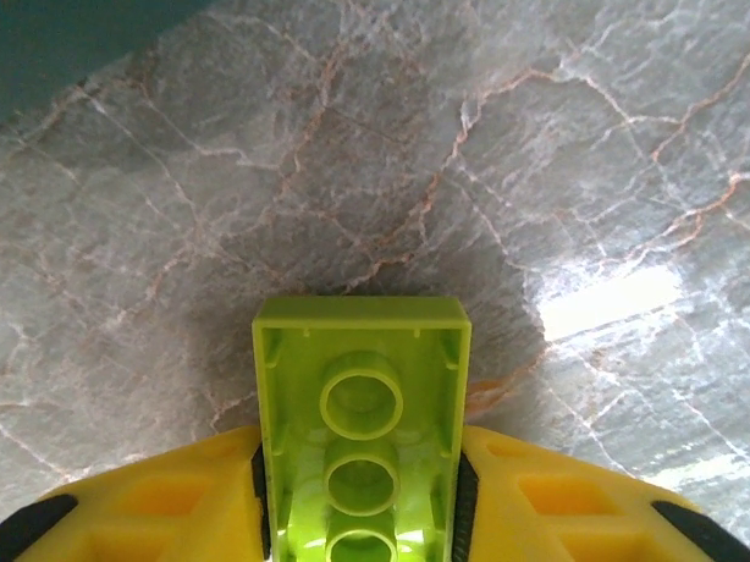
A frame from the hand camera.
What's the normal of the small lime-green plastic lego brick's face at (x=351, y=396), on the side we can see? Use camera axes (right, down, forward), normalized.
[0.03, 0.32, -0.95]

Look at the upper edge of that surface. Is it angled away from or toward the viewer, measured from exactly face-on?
Toward

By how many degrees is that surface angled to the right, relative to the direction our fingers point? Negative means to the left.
1

